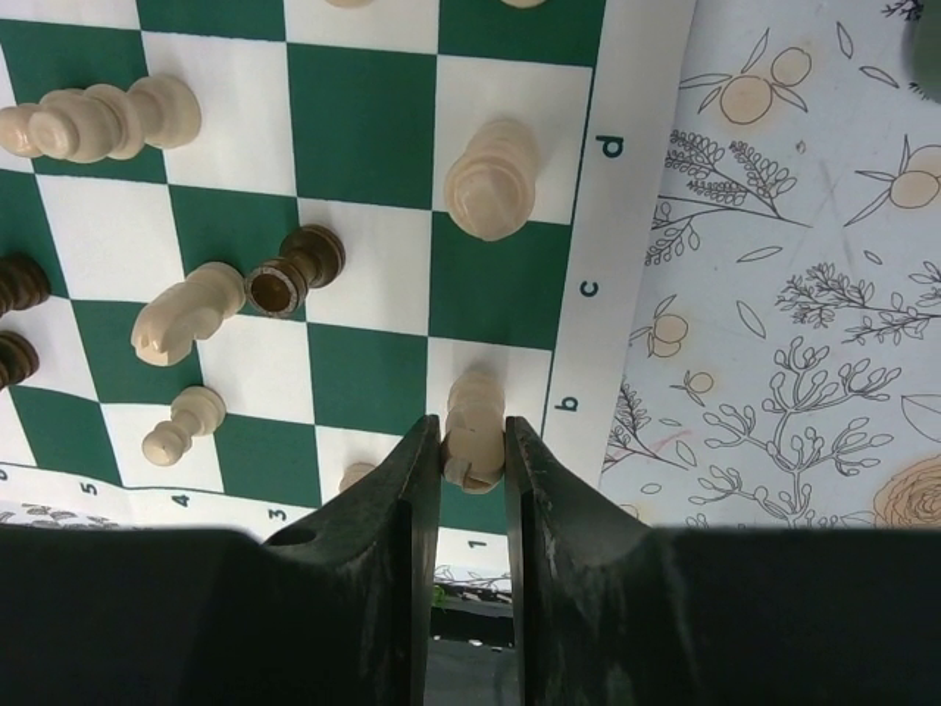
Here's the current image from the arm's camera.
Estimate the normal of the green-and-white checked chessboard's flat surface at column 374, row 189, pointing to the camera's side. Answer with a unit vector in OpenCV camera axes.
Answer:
[-0.11, 0.45, -0.88]
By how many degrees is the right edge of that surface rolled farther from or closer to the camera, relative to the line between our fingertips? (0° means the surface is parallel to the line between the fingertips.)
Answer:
Closer by 6°
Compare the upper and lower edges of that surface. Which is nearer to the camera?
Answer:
Upper
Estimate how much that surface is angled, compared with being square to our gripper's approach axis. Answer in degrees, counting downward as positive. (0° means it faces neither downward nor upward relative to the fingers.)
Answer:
-22
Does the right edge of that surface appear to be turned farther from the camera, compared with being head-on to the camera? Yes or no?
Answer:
No
